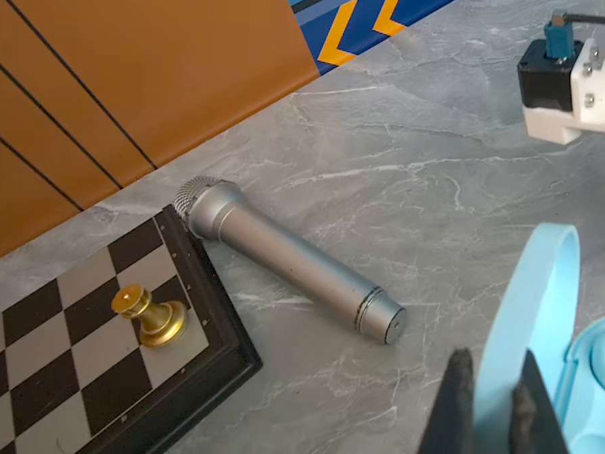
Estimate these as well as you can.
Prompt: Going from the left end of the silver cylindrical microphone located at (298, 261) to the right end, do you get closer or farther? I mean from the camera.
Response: Closer.

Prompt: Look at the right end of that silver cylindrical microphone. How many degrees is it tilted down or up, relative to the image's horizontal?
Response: Down by 32°.

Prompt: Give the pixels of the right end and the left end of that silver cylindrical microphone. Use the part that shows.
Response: (404, 328) and (181, 187)

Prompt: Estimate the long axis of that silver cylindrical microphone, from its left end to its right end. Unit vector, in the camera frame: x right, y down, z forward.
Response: (0.68, 0.42, -0.60)

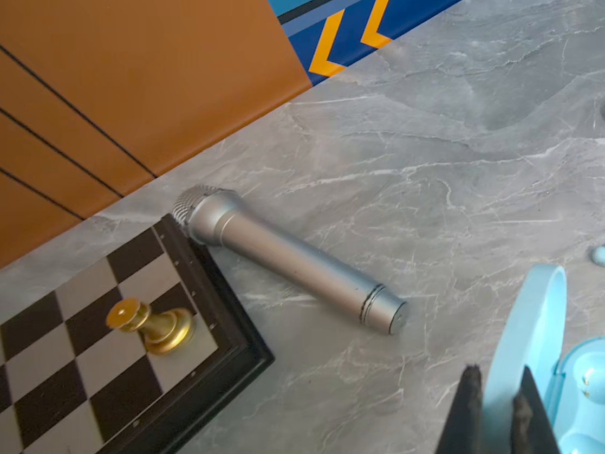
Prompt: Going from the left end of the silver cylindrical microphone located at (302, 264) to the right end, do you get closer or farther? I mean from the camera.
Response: Closer.

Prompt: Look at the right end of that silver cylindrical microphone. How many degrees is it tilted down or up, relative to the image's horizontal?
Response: Down by 30°.

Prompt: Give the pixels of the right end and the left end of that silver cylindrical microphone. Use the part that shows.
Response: (402, 322) and (181, 194)

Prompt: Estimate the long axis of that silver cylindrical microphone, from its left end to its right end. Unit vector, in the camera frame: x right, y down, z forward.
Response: (0.69, 0.41, -0.60)

